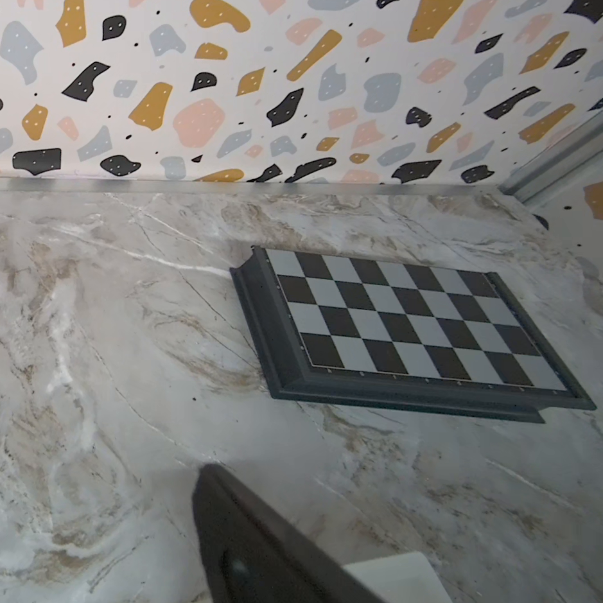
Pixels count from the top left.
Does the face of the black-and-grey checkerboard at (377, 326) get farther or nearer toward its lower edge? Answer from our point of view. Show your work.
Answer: Normal (right, down, forward): (0.58, -0.50, -0.64)
Result: nearer
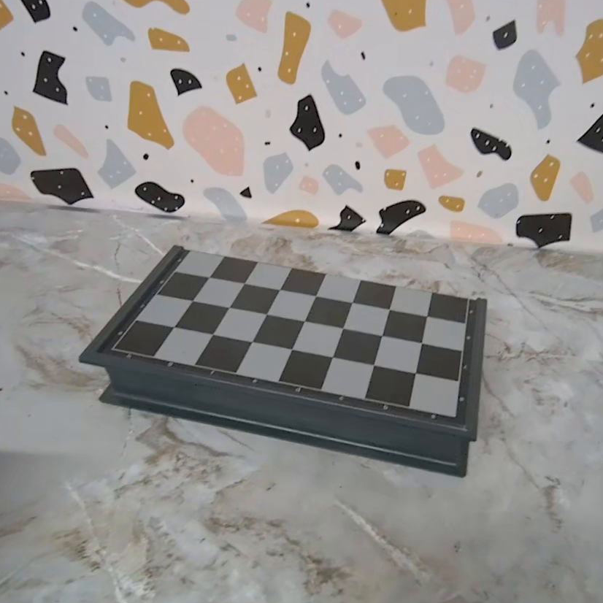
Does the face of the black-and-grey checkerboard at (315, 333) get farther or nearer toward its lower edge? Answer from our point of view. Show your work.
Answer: Normal (right, down, forward): (-0.07, -0.78, -0.62)
Result: nearer
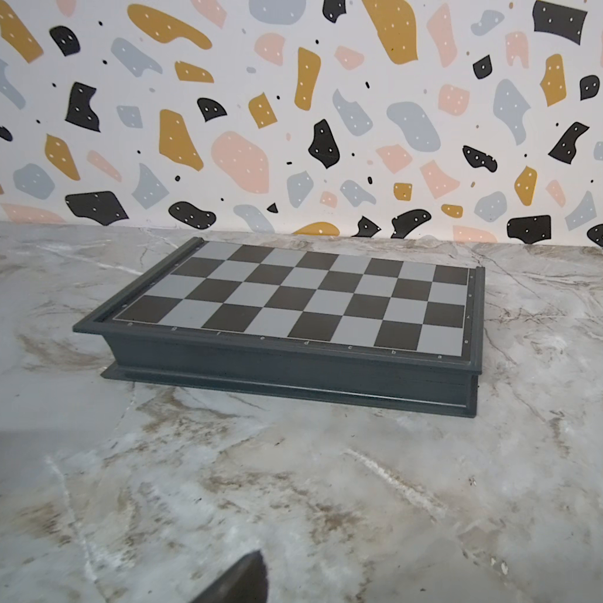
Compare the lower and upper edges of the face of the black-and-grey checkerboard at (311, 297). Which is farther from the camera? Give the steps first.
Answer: Normal (right, down, forward): (-0.15, -0.84, -0.52)
Result: upper
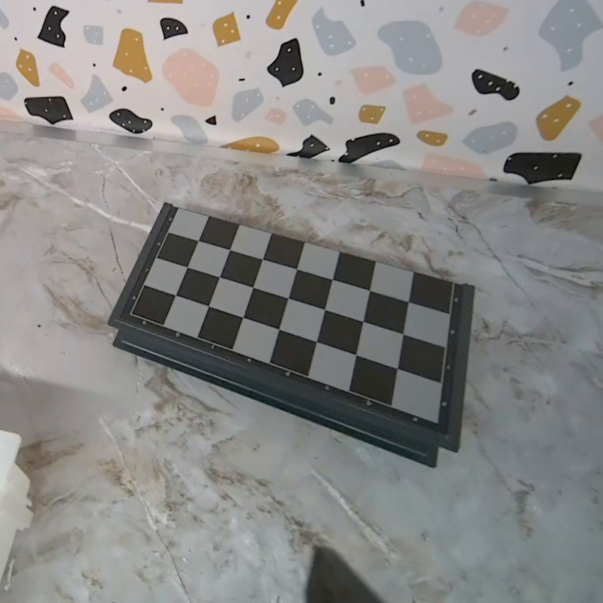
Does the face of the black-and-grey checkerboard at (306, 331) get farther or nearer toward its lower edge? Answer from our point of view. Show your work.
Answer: Normal (right, down, forward): (0.17, -0.52, -0.84)
Result: nearer
